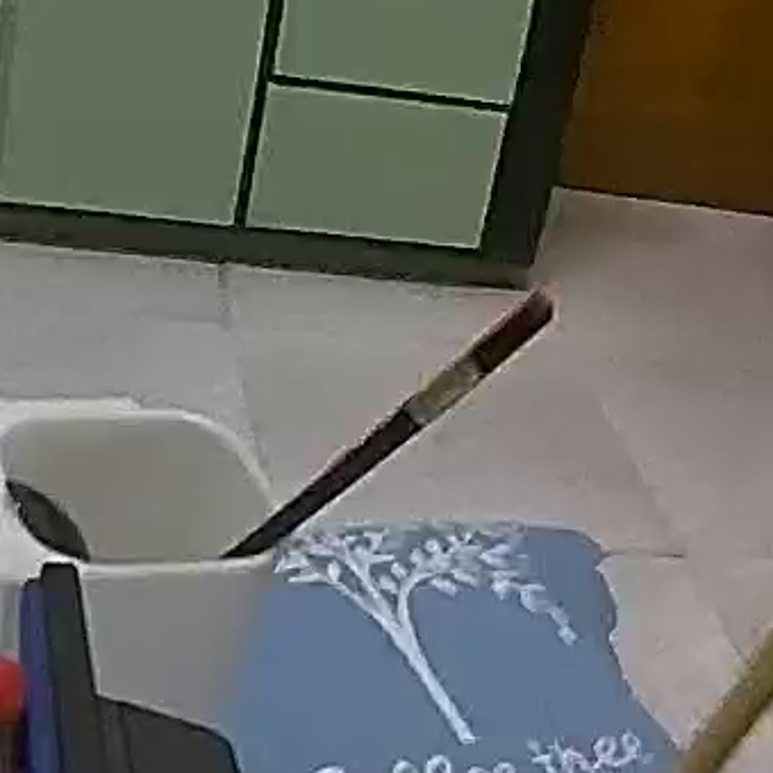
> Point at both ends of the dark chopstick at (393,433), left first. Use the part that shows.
(230,563) and (552,298)
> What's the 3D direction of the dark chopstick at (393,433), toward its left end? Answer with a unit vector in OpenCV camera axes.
x=-0.66, y=0.56, z=0.49
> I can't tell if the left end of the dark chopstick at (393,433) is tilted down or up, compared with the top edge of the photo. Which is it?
down
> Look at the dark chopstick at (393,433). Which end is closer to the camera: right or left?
the right end
